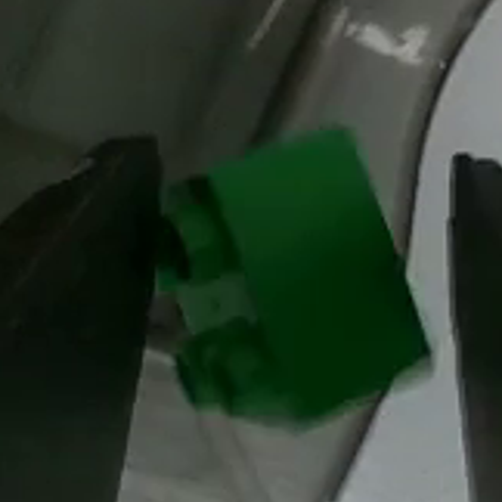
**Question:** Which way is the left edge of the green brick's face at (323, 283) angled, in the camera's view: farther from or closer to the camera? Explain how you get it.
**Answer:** Normal (right, down, forward): [0.11, -0.10, -0.99]
Result: Closer to the camera.

